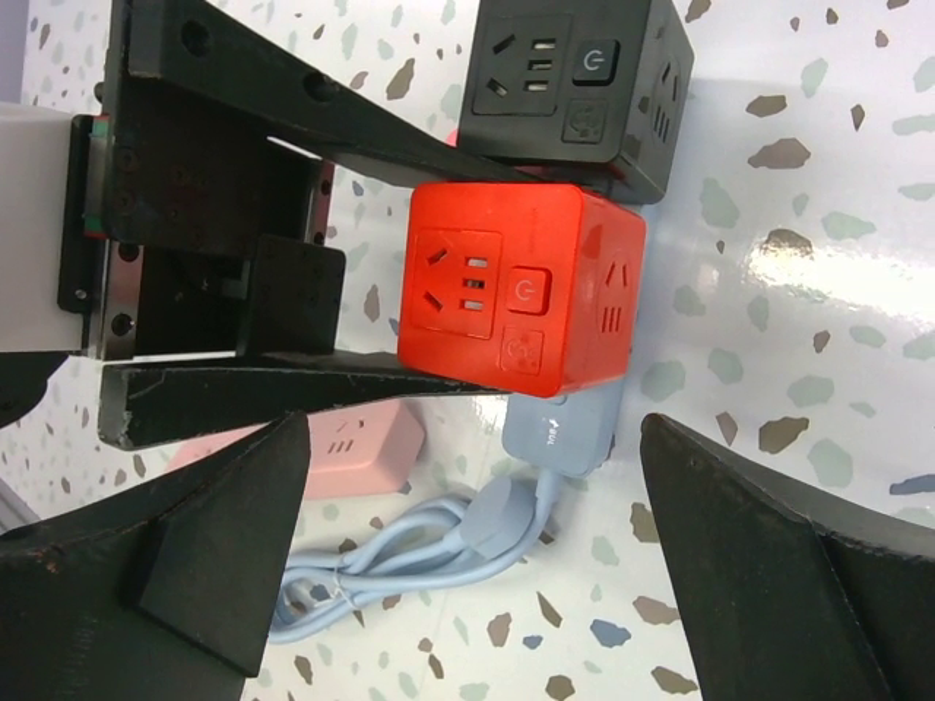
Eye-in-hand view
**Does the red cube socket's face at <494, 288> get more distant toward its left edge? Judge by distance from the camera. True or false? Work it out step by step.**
Normal (right, down, forward): x=-0.55, y=0.05, z=-0.83
Result: true

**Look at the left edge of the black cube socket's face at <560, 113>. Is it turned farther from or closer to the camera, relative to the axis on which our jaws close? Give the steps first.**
Normal (right, down, forward): x=-0.53, y=0.02, z=-0.85
Line between the fingertips: x=1.00, y=0.00, z=-0.02
Result: farther

